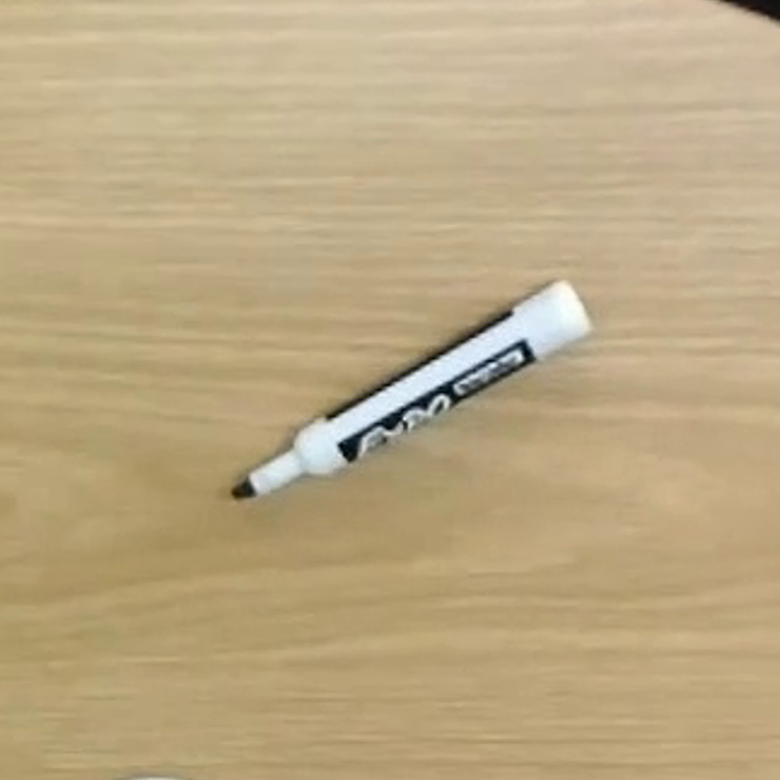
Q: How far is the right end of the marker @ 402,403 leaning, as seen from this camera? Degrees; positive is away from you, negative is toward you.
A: -5
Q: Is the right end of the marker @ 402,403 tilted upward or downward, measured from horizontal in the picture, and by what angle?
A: Upward by 29°
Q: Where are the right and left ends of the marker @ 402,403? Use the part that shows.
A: 582,303 and 234,497
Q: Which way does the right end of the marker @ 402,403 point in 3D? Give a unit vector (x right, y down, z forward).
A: x=0.87, y=-0.48, z=-0.09
